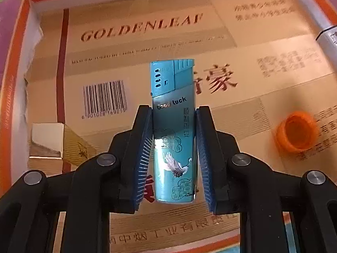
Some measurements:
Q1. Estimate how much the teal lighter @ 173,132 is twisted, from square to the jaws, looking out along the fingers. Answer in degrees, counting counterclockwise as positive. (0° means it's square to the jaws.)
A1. 3

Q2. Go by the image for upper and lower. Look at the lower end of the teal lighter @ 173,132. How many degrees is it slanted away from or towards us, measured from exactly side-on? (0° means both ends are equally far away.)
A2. 2 degrees away

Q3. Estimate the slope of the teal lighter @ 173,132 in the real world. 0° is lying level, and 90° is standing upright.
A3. 22 degrees

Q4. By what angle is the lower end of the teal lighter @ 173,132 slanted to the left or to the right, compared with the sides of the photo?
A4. 3 degrees right

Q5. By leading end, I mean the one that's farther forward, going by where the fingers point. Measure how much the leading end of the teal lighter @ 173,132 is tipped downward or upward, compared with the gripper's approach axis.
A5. 58 degrees up

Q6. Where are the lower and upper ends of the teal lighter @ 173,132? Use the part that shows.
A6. 177,204 and 170,59

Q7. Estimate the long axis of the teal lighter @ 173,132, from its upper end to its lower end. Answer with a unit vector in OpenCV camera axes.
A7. x=0.04, y=1.00, z=0.02

